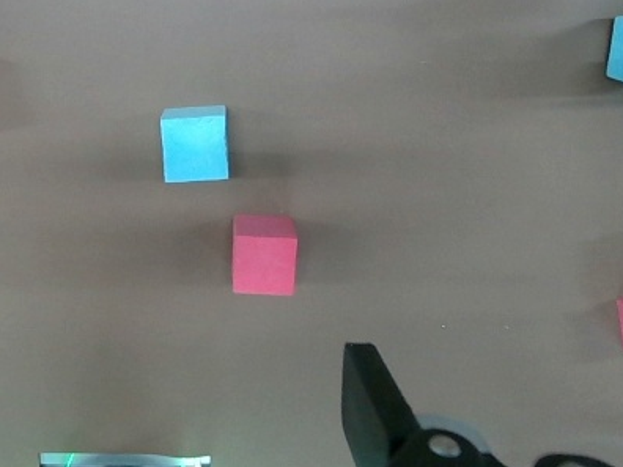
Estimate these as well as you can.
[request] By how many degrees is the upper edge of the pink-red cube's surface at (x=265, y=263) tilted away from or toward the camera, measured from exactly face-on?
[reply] 30 degrees toward
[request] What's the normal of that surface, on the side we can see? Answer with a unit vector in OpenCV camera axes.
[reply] [0.03, 0.46, -0.89]
